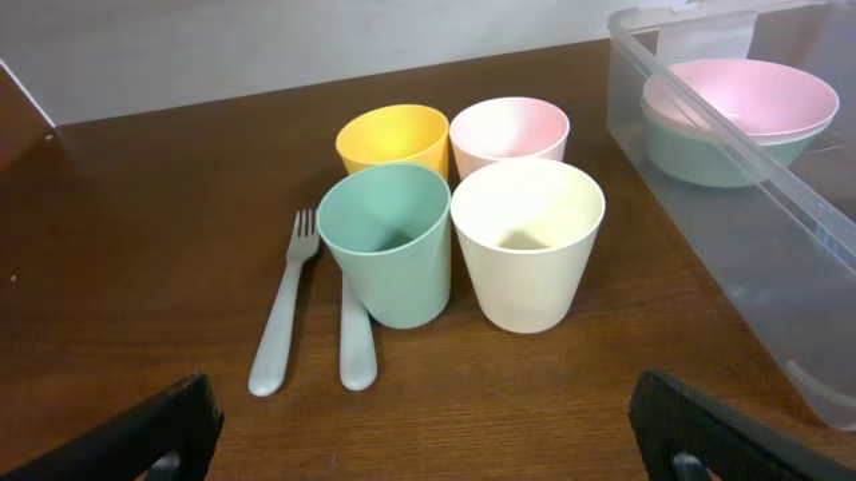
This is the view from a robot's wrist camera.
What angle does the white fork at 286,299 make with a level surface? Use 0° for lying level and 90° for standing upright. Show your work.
Ends: lower 260,396; upper 310,210
Axis, upper to lower (right, down, forward): (0.03, 0.68, -0.74)
Up: (-0.15, -0.71, -0.68)
Result: 1°
